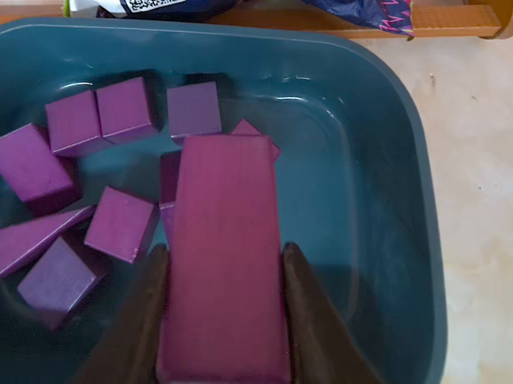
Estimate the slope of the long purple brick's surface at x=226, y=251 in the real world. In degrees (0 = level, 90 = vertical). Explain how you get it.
Normal (right, down, forward): x=0.03, y=-0.44, z=-0.90
Up: x=0.10, y=-0.02, z=-1.00
Result: 25 degrees

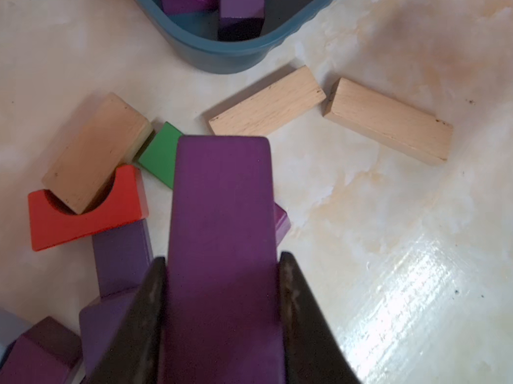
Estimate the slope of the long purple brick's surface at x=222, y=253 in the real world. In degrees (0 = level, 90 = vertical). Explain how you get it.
Normal (right, down, forward): x=0.10, y=-0.17, z=-0.98
Up: x=0.14, y=-0.03, z=-0.99
Result: 8 degrees

